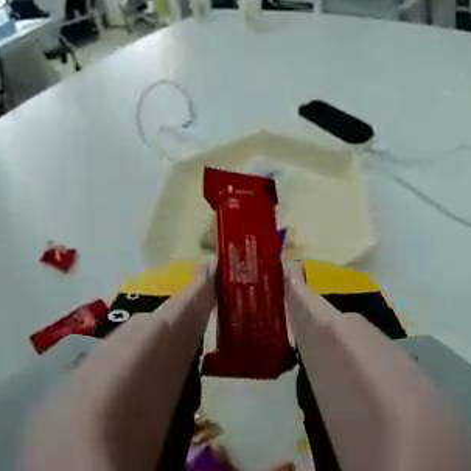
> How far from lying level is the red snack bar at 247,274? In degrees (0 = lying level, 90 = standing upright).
12°.
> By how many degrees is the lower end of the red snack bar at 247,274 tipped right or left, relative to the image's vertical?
3° right.
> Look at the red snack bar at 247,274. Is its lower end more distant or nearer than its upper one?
Nearer.
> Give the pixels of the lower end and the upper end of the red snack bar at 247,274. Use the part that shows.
254,380 and 242,166
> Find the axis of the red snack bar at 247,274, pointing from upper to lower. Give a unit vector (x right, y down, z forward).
[0.02, 0.90, -0.44]
